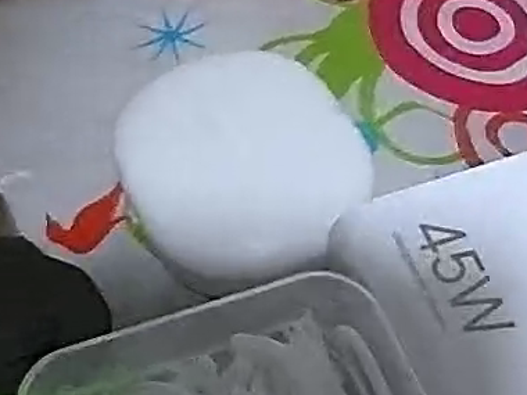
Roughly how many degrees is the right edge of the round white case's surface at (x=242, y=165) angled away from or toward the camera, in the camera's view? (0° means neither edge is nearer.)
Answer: 6° toward
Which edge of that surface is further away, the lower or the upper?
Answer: upper
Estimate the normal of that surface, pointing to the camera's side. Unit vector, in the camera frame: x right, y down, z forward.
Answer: [-0.06, -0.54, -0.84]
